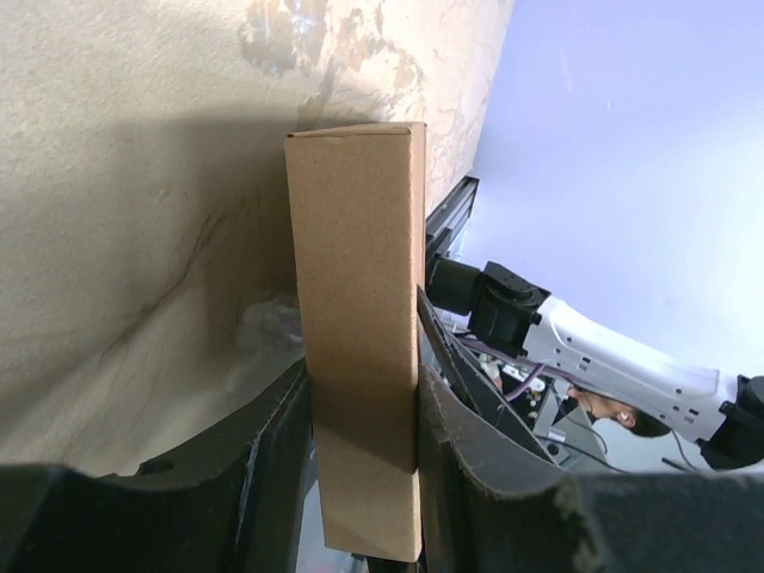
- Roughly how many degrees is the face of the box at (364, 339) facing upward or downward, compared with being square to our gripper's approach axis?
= 28° up
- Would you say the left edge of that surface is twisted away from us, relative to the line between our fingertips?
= yes
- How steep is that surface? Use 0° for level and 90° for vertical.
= 79°
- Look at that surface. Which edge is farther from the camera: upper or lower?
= lower
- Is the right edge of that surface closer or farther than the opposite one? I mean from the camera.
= closer
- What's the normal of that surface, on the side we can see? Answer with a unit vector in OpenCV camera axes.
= x=-0.15, y=0.34, z=-0.93
